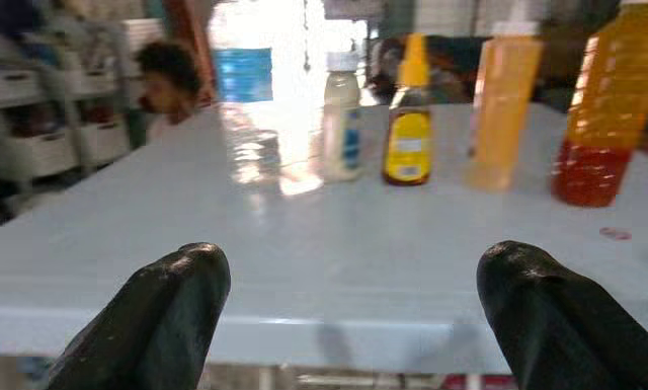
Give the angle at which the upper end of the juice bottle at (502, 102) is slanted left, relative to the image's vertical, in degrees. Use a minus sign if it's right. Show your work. Ends: upper (520, 0); lower (487, 190)
Result: -10
